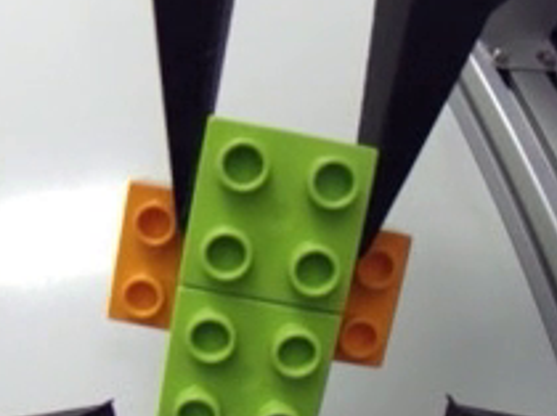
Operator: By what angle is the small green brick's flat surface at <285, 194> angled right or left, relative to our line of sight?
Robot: 2 degrees right.
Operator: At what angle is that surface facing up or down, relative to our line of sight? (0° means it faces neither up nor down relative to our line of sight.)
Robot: 0 degrees.
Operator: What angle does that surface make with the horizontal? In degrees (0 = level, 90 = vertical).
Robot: 35 degrees.
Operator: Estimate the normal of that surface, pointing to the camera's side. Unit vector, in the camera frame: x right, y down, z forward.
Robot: (0.03, 0.02, -1.00)
